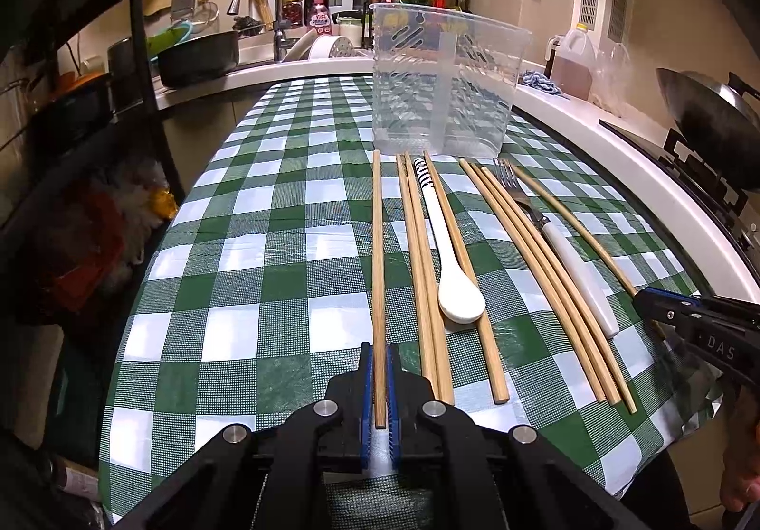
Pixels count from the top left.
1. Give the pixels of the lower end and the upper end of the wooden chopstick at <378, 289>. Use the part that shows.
<380, 428> and <376, 150>
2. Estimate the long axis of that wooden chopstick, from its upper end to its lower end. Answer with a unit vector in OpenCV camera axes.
[0.01, 0.70, -0.71]
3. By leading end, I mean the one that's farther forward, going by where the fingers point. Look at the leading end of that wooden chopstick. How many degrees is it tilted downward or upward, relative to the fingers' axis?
32° up.
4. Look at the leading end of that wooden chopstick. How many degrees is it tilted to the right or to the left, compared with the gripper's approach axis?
1° left.
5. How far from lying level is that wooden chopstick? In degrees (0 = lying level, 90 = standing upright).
1°.
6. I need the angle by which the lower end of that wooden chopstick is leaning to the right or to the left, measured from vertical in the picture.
1° right.
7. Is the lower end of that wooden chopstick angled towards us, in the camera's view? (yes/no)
Yes.
